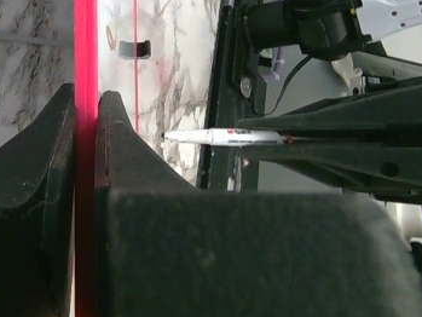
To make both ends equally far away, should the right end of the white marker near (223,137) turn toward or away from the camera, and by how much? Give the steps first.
Ends: right (284,137); left (165,136)
Axis, left to right (right, down, forward): (0.98, -0.01, 0.19)
Result: Turn it 13 degrees toward the camera.
